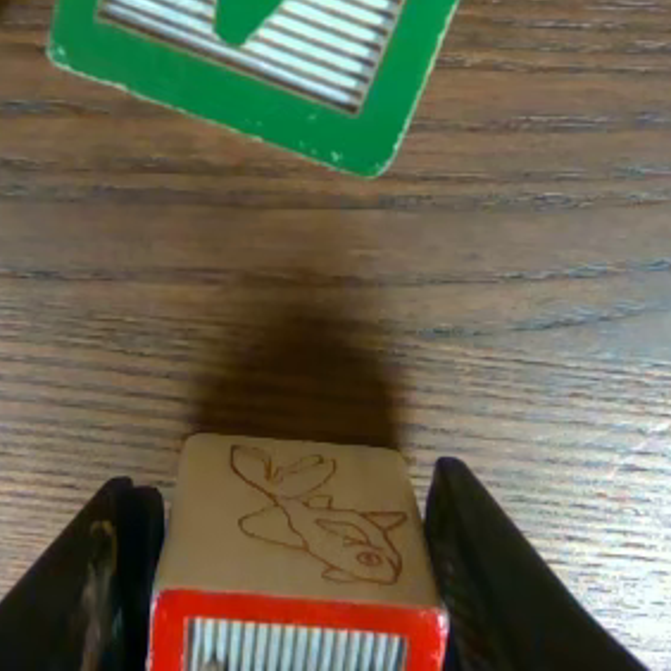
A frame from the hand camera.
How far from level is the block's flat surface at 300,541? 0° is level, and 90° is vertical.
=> 90 degrees
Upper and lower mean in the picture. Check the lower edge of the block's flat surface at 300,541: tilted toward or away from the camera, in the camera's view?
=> Toward
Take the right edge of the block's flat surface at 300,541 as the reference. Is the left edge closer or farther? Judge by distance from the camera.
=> Closer
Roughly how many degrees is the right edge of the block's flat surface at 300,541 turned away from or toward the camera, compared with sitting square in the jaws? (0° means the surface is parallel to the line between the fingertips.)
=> 4 degrees away
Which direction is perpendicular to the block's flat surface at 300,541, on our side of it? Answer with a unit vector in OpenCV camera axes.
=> [0.10, -0.93, -0.37]
